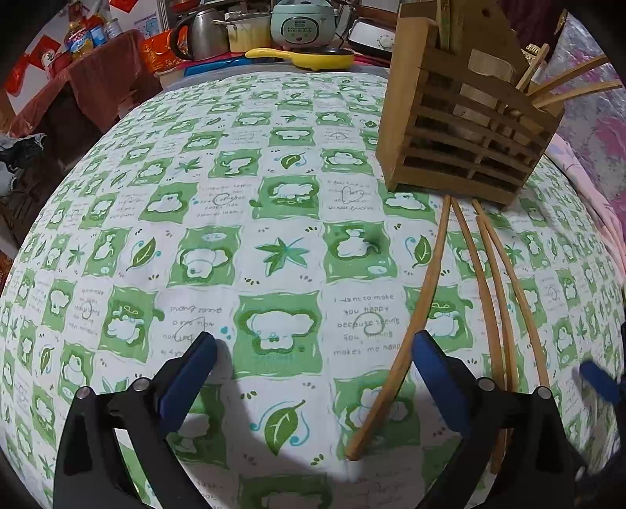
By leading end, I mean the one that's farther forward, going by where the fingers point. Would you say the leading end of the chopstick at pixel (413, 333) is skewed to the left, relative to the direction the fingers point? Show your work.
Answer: Ends: upper (449, 196); lower (350, 460)
Axis, lower to upper (right, down, forward): [0.49, -0.71, 0.50]
Fingers: [-0.01, -0.21, 0.98]
Result: No
